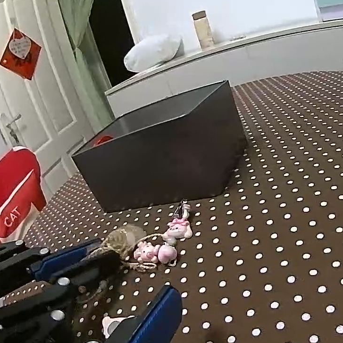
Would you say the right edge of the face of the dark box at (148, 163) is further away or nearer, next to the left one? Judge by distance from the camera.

nearer

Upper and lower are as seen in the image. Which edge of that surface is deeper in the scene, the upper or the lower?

lower

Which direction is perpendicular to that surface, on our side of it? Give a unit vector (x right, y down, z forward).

(-0.41, 0.54, -0.73)

